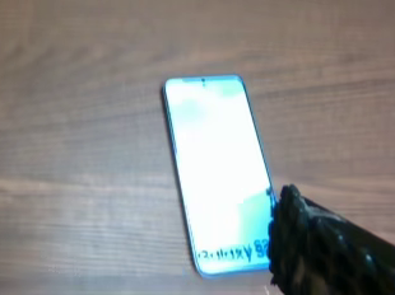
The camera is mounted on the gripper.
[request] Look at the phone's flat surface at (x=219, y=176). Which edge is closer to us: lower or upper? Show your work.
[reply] Normal (right, down, forward): (0.30, -0.25, -0.92)
Result: the lower edge
